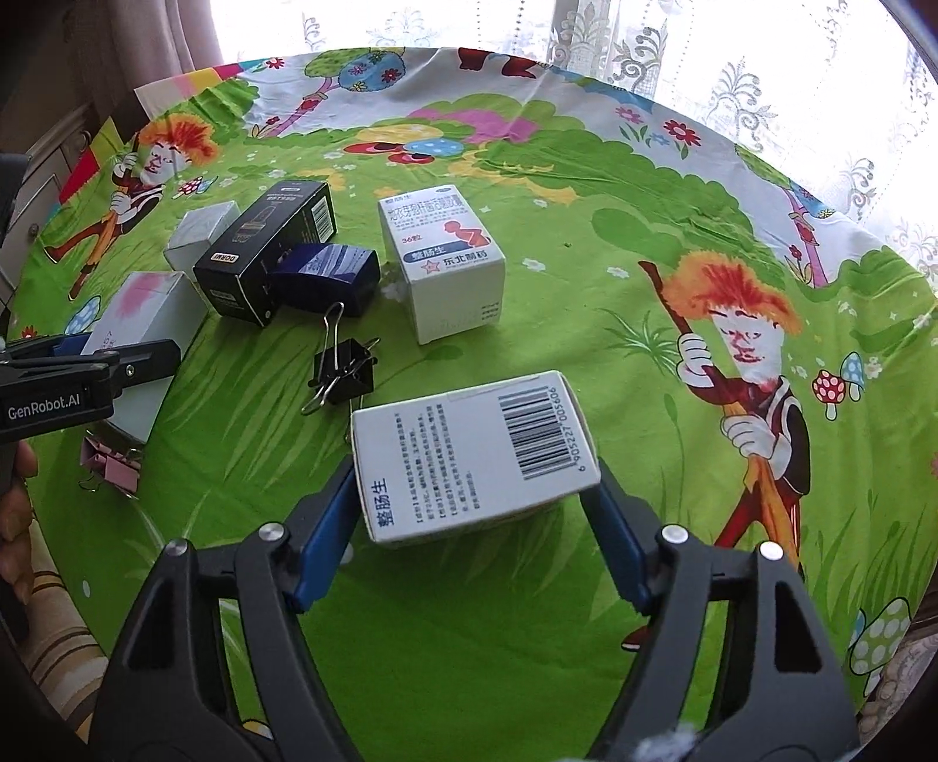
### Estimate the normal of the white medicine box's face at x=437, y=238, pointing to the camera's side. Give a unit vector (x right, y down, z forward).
x=0.01, y=-0.49, z=-0.87

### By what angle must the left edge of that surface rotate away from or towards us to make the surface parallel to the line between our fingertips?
Turn it away from us by 1 deg.

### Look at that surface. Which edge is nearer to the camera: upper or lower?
Lower.

